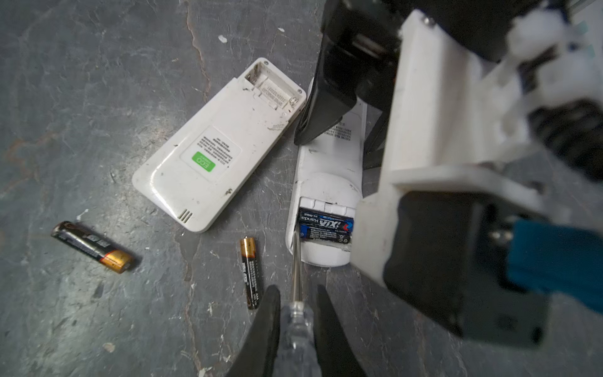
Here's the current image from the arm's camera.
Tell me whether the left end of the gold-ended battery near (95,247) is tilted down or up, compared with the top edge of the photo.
Up.
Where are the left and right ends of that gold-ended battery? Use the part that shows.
(57,224) and (129,267)
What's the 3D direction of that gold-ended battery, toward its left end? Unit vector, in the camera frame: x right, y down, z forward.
x=-0.84, y=-0.54, z=-0.12
